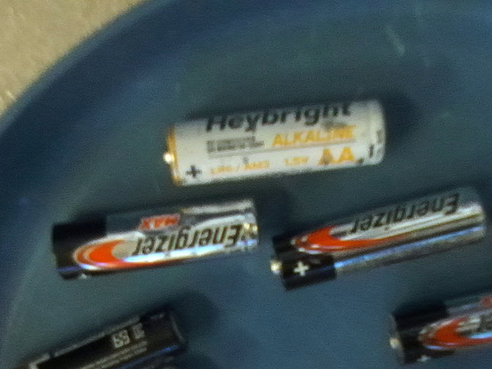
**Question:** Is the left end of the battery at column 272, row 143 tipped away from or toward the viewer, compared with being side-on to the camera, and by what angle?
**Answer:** toward the viewer by 4 deg

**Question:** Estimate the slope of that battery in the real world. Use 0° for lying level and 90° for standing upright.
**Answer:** 2 deg

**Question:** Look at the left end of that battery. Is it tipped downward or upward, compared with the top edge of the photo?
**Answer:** downward

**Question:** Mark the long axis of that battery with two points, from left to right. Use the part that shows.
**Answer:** column 163, row 159 and column 385, row 127

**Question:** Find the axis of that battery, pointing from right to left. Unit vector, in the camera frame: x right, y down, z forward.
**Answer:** x=-0.99, y=0.13, z=-0.02

